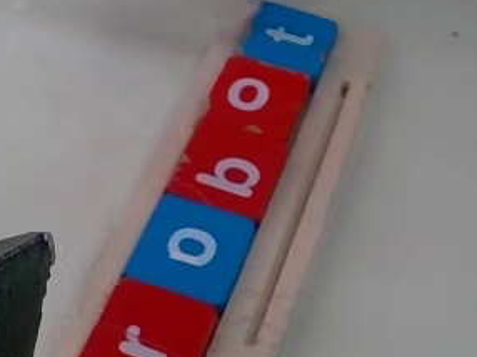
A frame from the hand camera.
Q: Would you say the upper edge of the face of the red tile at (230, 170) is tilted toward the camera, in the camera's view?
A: no
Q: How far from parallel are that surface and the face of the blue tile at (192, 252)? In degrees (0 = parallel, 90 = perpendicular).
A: 3°
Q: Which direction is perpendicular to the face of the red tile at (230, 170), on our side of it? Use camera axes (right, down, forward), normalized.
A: (0.02, -0.54, -0.84)
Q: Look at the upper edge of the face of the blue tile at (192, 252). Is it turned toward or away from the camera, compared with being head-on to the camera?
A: away
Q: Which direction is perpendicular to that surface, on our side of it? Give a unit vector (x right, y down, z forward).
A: (0.02, -0.59, -0.81)
